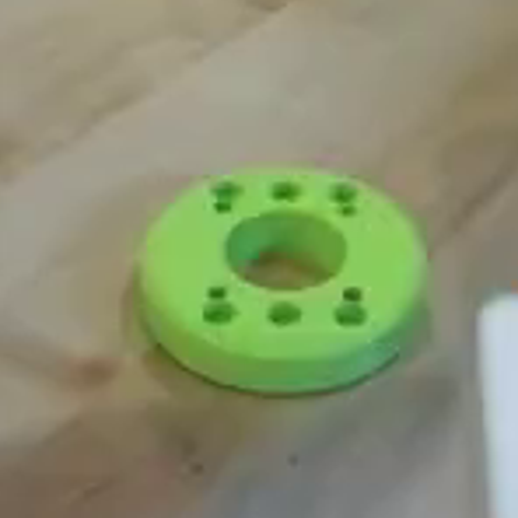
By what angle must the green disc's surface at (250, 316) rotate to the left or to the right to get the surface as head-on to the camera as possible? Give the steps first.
Normal (right, down, forward): x=0.01, y=-0.74, z=-0.68
Result: turn it 1° to the left
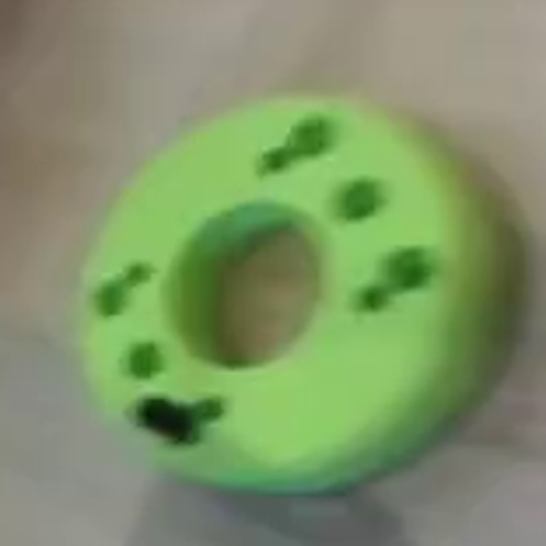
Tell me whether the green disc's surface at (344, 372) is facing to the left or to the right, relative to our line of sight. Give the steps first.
Normal (right, down, forward): x=-0.50, y=-0.26, z=-0.83
Result: to the left
